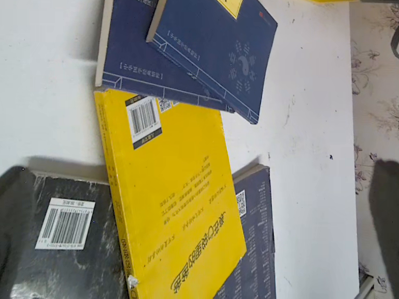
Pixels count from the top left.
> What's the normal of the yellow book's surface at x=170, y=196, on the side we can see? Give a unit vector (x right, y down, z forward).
[0.76, 0.07, -0.64]
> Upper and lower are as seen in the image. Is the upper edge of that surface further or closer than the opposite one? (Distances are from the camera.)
Closer.
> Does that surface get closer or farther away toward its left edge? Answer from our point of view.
Closer.
